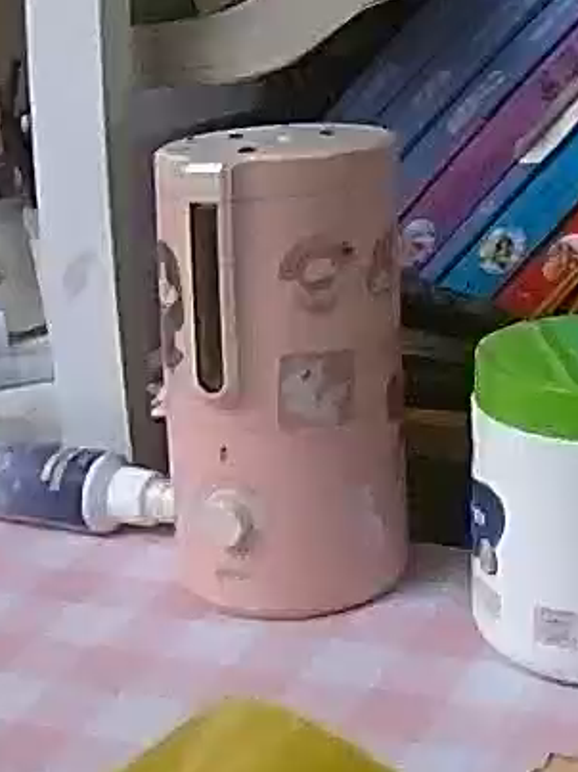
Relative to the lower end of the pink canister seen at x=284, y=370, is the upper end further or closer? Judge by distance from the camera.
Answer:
closer
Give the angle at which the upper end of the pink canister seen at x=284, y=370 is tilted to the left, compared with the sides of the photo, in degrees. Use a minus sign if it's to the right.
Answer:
2
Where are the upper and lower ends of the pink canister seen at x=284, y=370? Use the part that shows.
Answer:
x=279, y=125 and x=298, y=617
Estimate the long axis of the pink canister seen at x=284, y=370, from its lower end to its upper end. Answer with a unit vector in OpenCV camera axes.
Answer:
x=-0.06, y=-0.95, z=-0.29
